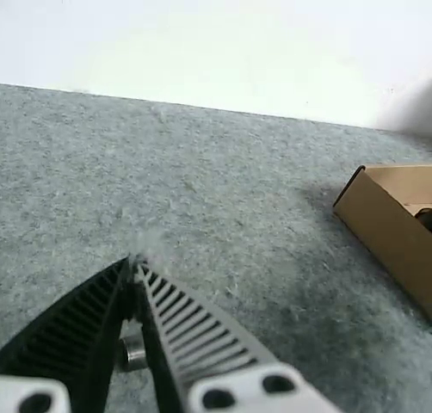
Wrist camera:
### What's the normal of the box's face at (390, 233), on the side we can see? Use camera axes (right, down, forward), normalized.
x=-0.87, y=0.04, z=-0.50

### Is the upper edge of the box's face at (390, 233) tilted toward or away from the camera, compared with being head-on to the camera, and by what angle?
Toward by 6°.

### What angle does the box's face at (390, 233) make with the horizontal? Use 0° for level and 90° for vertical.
89°.

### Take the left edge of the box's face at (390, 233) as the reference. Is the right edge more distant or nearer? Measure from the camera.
Nearer.

